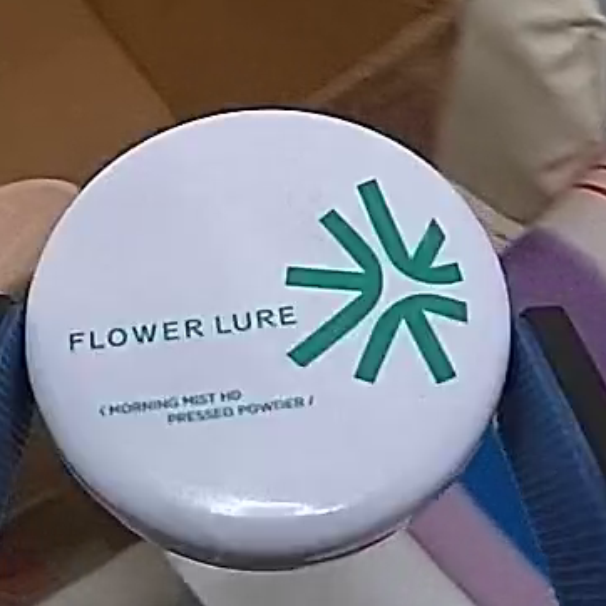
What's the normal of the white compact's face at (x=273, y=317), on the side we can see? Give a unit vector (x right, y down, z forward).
(0.01, -0.40, -0.92)
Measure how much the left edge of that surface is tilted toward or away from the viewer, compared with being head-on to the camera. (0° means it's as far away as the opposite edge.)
1 degree away
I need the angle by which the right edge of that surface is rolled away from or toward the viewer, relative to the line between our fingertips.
2 degrees toward
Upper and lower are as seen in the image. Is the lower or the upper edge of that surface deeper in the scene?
upper
